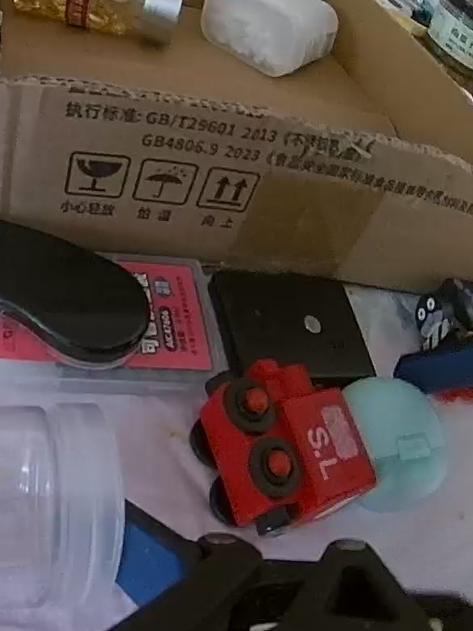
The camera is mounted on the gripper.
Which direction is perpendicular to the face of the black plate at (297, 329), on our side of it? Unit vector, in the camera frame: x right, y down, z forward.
x=0.40, y=-0.57, z=-0.71
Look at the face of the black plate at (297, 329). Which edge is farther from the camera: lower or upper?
upper
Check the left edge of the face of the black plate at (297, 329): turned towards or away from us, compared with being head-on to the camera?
towards
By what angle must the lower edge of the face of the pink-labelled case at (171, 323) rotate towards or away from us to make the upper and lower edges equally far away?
turn it 36 deg away from us
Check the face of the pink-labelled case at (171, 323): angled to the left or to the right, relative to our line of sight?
right
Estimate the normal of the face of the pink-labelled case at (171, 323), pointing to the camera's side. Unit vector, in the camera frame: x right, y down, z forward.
x=0.40, y=-0.57, z=-0.72
